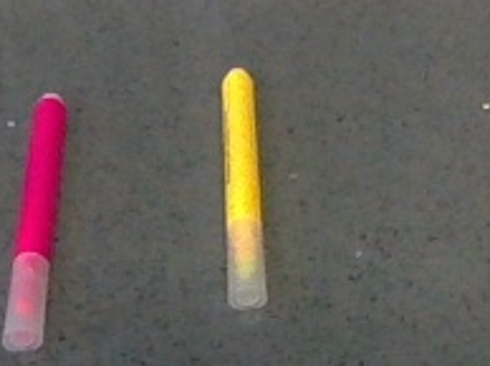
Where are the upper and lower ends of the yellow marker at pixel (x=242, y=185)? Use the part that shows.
(x=237, y=69) and (x=247, y=309)
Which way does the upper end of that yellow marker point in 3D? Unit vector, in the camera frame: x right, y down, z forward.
(-0.04, -0.75, 0.66)
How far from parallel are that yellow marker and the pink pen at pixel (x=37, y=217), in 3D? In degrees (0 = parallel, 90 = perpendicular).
2°.
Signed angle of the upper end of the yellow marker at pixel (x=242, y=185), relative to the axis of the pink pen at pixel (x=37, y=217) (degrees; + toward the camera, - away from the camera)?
-1
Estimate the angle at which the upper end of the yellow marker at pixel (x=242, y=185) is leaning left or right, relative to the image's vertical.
2° left.
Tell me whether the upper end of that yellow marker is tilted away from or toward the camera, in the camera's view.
Away from the camera.
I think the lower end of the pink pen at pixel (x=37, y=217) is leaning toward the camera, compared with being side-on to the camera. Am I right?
Yes.
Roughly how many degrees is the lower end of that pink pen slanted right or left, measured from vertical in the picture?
7° left.
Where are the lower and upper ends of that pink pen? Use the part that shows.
(x=20, y=350) and (x=53, y=94)
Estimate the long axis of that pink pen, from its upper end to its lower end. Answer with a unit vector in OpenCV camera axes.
(0.07, 0.75, -0.65)
